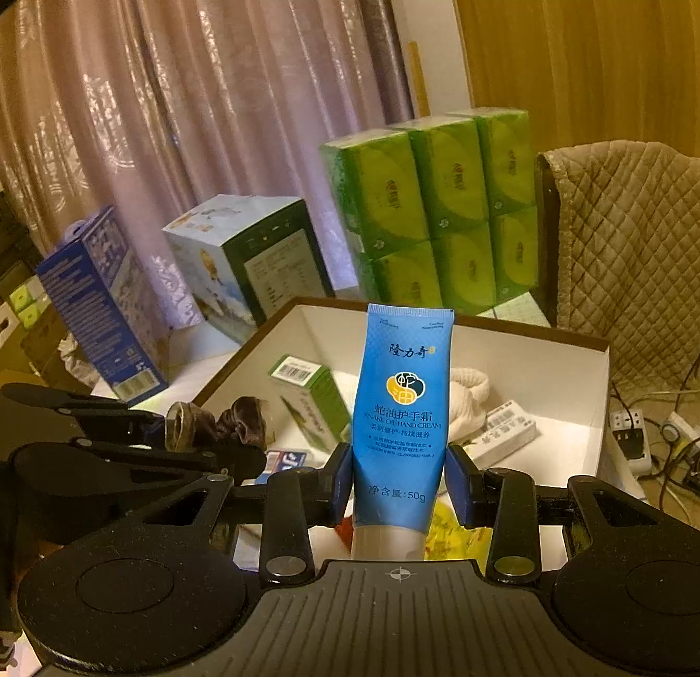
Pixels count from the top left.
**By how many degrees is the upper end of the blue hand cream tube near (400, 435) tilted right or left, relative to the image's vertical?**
6 deg right

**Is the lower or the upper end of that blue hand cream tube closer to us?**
Lower

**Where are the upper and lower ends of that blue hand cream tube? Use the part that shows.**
(414, 306) and (386, 563)

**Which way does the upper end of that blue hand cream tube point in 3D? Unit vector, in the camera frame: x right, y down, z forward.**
x=0.18, y=-0.76, z=0.63

